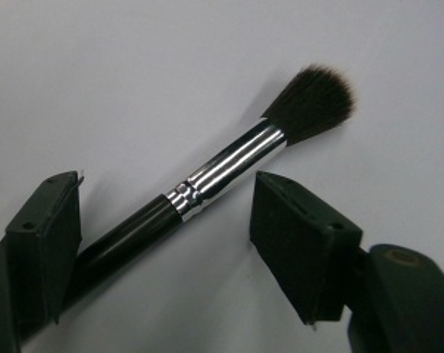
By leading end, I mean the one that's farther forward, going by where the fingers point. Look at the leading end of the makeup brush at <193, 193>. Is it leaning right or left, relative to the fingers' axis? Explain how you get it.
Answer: Ends: right <345, 80>; left <58, 292>
Axis, left to right (right, down, forward): (0.75, -0.57, 0.33)
Fingers: (-0.25, -0.32, 0.91)
Result: Right
